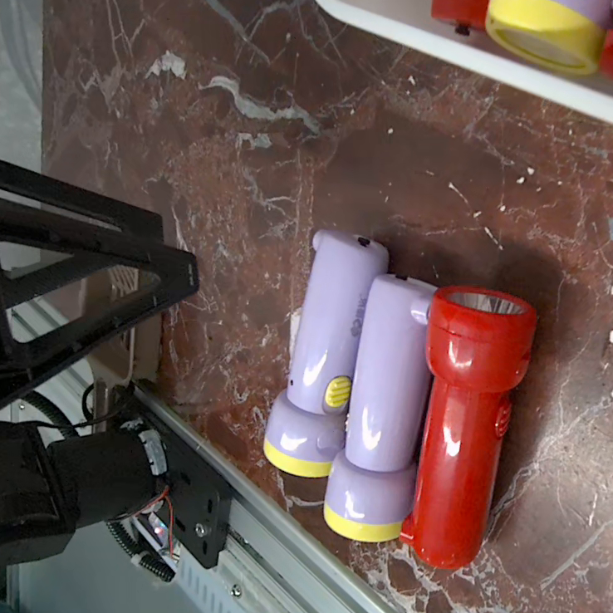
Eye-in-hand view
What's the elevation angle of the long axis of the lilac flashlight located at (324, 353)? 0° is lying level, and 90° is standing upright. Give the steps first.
Ends: lower (295, 475); upper (352, 233)
Axis, upper to lower (right, down, forward): [-0.22, 0.94, 0.26]
Up: [-0.80, 0.05, -0.60]
Result: 4°
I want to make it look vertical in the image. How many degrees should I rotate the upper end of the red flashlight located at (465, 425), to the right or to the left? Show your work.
Ends: upper (491, 290); lower (437, 567)
Result: turn it 11° to the left
